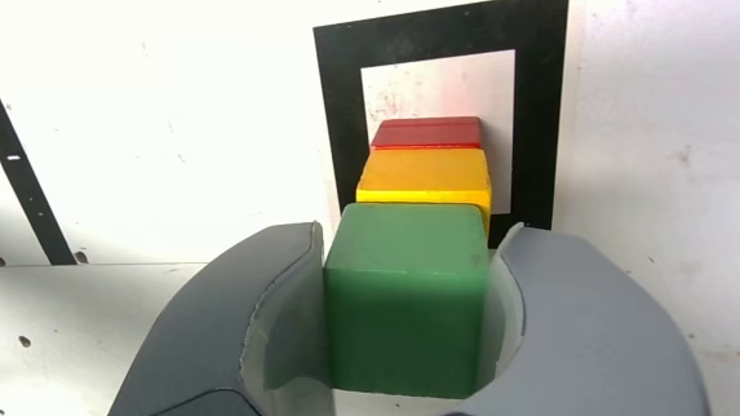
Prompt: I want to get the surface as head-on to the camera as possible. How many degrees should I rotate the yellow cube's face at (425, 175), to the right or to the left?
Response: turn it right by 3 deg

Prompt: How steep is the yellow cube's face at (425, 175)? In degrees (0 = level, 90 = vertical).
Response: 88 deg

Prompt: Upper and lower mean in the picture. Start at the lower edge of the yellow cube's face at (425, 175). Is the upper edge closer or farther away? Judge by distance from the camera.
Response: farther away

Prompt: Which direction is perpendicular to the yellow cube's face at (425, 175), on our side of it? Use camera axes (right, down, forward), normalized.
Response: [-0.06, -0.92, -0.38]

